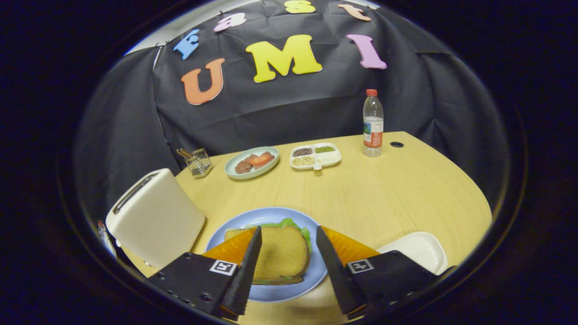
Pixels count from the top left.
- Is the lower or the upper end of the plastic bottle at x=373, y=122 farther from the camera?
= lower
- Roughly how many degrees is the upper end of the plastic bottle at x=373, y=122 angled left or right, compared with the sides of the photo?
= 1° left
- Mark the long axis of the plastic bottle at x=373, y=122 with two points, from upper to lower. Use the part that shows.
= x=370, y=89 and x=371, y=156
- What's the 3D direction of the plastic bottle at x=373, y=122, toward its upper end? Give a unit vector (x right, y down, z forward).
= x=-0.14, y=-0.90, z=-0.41
